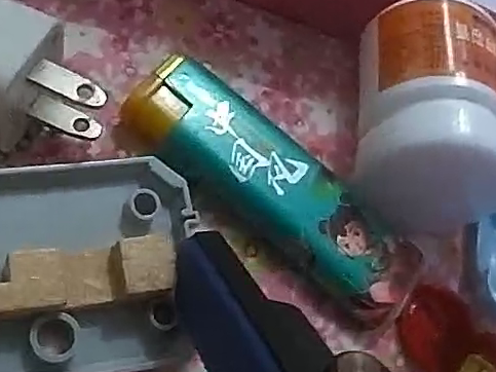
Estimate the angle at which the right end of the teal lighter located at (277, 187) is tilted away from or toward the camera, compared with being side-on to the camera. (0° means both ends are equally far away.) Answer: Away by 4°.
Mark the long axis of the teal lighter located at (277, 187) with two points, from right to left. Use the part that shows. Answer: (405, 301) and (143, 77)
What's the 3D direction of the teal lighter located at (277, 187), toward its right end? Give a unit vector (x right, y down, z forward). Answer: [0.77, 0.64, 0.02]
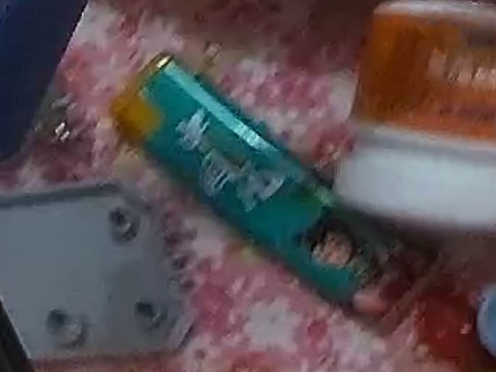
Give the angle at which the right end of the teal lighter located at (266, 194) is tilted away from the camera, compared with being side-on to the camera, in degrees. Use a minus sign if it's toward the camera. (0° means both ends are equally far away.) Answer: -9
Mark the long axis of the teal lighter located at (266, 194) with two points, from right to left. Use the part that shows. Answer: (409, 300) and (134, 75)
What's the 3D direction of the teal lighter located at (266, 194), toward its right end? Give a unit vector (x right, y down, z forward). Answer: [0.73, 0.67, -0.17]
